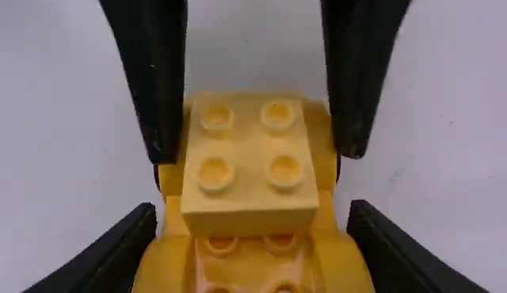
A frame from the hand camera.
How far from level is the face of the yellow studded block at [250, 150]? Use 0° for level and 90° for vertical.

2 deg.

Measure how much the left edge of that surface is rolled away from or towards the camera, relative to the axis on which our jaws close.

0 deg.

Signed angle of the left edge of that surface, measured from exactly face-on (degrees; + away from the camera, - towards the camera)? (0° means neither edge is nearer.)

1

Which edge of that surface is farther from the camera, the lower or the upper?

The upper edge.

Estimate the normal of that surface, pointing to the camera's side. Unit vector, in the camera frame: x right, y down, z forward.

(-0.01, -0.50, -0.86)

